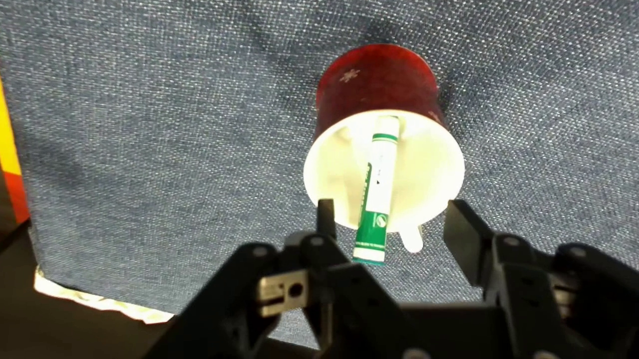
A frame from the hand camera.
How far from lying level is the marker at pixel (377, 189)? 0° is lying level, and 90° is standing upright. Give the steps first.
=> Ends: lower (364, 263); upper (390, 116)
Axis, upper to lower (right, down, forward): (-0.17, 0.99, 0.00)
Up: (-0.07, 0.65, -0.76)
Result: 41°.
